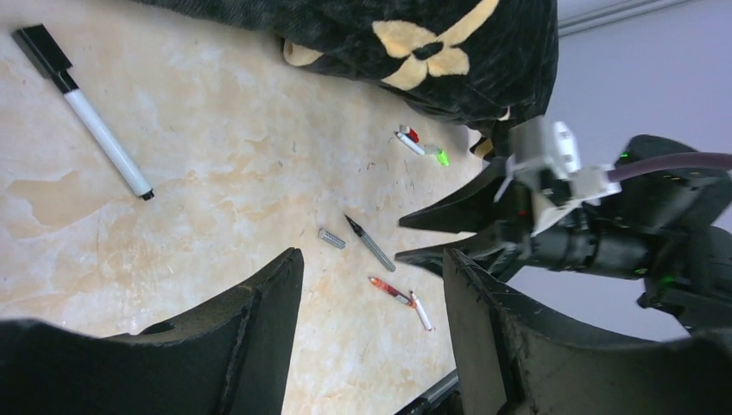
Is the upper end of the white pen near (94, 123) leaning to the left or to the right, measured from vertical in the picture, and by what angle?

To the left by 36°.

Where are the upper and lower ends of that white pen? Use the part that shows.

(24, 27) and (149, 199)

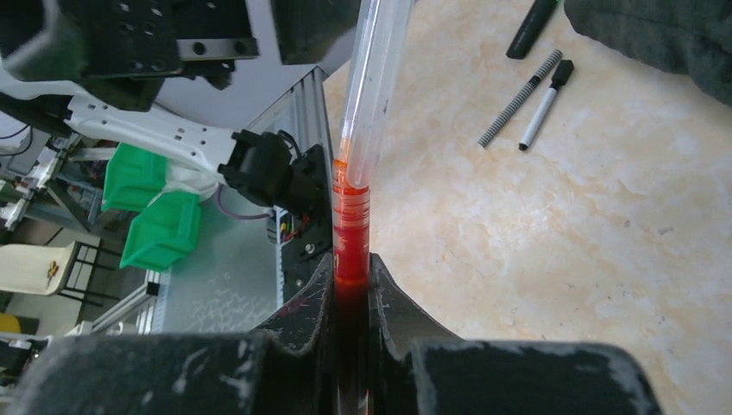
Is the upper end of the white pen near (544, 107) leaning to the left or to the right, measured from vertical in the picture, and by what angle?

To the right by 28°.

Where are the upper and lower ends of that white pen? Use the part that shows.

(569, 60) and (521, 150)

